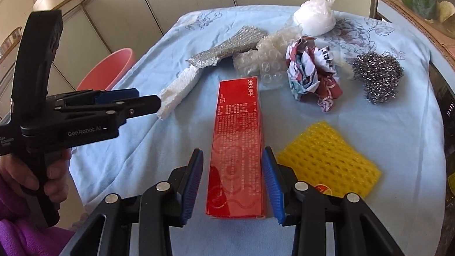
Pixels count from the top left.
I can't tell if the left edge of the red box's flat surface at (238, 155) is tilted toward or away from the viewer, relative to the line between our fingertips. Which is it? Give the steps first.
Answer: Normal (right, down, forward): [-0.24, -0.55, -0.80]
Line between the fingertips: [1.00, 0.00, -0.02]
Result: Away
